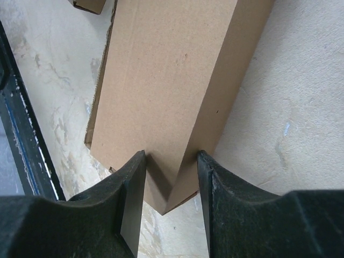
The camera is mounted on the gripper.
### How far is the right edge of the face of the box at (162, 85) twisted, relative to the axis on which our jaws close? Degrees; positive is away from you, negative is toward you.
-35

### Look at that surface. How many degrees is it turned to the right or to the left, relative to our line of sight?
left by 39°

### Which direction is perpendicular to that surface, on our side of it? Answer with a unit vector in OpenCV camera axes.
x=-0.59, y=0.08, z=-0.80

